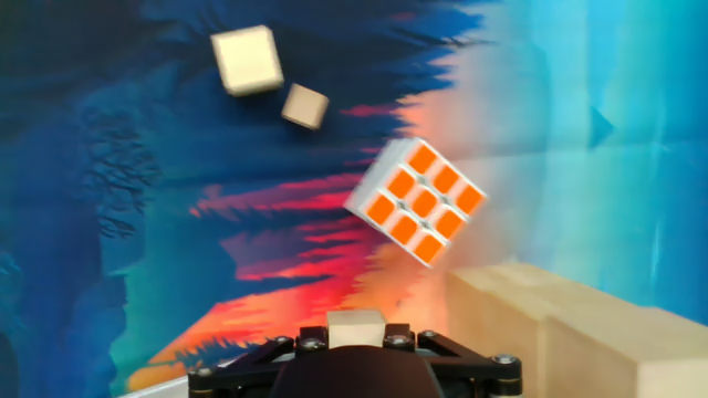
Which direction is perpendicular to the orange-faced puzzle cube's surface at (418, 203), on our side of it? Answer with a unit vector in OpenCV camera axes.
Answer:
x=0.18, y=0.08, z=-0.98
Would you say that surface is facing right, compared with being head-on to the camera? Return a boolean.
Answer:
true
